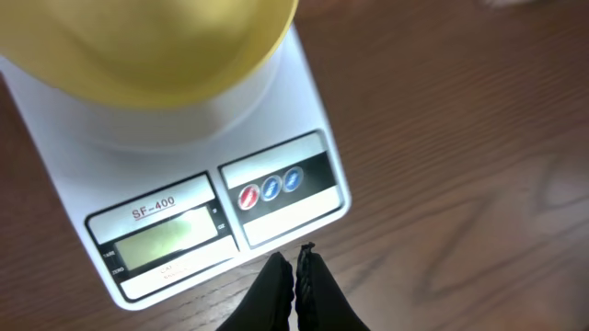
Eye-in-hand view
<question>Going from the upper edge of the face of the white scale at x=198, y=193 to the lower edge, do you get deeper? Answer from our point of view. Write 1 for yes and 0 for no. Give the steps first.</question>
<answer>Normal (right, down, forward): x=0.30, y=0.10, z=-0.95
Result: 1</answer>
